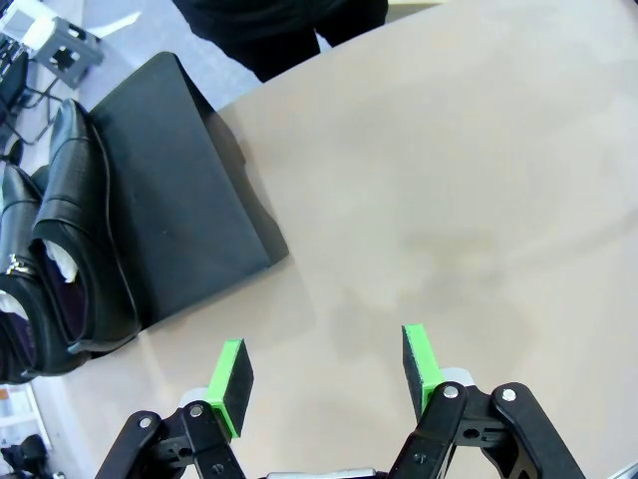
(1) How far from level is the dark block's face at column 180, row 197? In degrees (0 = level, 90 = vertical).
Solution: 15 deg
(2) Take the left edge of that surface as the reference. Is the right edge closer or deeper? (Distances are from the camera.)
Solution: closer
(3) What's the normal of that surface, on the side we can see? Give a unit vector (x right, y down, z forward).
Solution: (-0.17, 0.12, -0.98)
